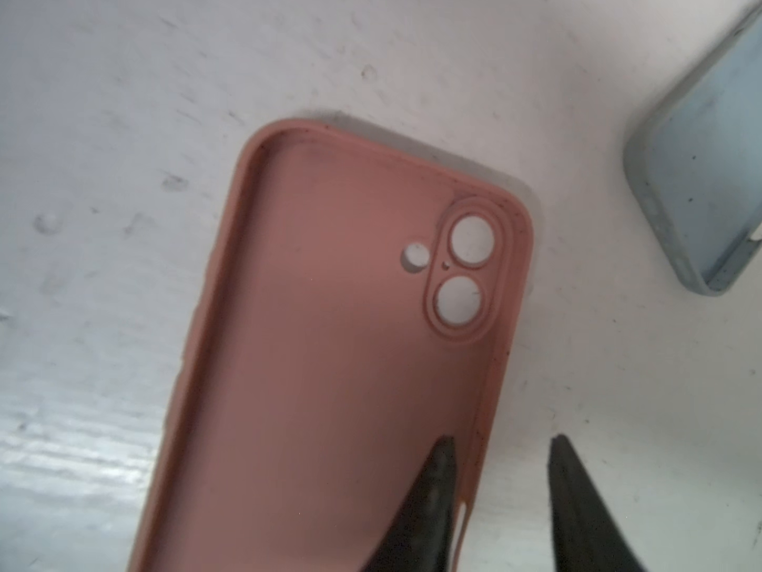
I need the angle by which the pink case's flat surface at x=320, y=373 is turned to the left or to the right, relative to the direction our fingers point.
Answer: 27 deg right
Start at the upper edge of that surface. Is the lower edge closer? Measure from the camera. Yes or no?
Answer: No
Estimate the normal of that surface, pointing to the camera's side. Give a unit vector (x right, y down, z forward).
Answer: (0.11, 0.15, -0.98)
